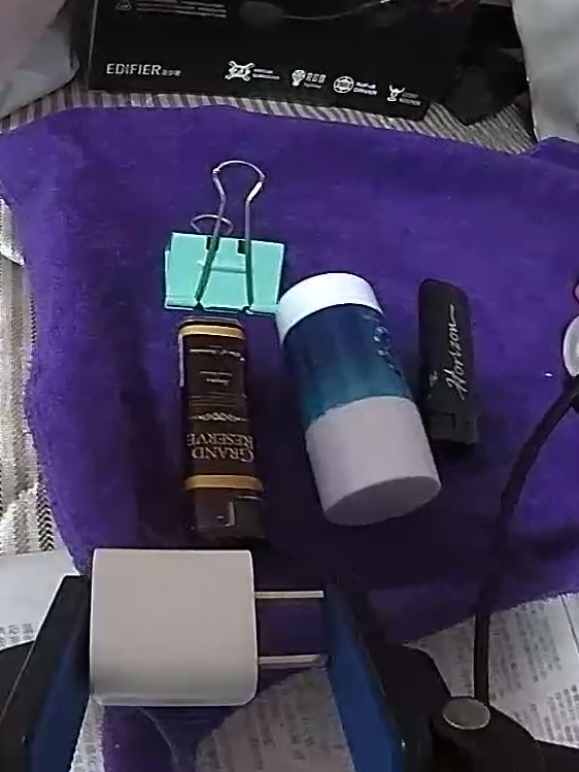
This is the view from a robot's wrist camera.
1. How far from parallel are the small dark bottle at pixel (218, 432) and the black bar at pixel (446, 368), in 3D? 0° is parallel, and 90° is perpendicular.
15 deg
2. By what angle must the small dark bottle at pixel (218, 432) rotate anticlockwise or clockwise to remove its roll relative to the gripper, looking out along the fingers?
Turn it clockwise by 6 deg
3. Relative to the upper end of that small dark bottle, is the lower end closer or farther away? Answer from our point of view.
Closer
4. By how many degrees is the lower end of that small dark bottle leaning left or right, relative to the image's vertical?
Right by 5 deg
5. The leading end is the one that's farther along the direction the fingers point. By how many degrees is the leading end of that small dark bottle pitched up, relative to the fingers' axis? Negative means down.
45
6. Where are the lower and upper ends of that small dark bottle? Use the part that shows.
(229, 549) and (206, 315)
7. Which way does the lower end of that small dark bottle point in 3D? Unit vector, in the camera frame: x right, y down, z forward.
(0.14, 0.83, -0.53)
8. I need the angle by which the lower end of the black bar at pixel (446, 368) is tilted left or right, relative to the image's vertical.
Right by 3 deg
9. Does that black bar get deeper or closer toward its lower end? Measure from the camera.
Closer
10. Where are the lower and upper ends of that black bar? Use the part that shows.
(449, 457) and (440, 278)
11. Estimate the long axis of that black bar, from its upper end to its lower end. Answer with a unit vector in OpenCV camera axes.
(-0.12, 0.79, -0.60)
